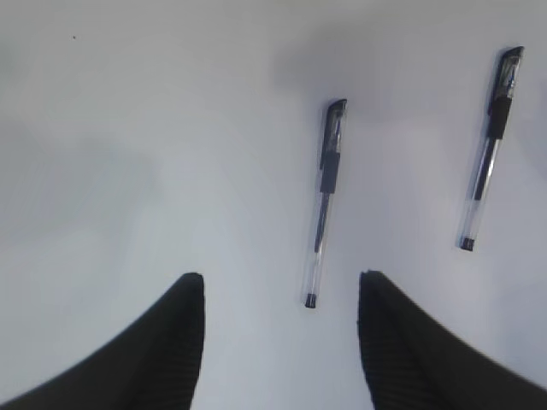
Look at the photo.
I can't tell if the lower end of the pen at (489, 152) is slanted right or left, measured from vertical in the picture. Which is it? left
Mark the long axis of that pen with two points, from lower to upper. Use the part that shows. (466, 250) and (513, 46)
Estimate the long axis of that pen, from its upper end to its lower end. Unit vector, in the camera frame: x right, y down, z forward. (-0.20, 0.98, 0.08)
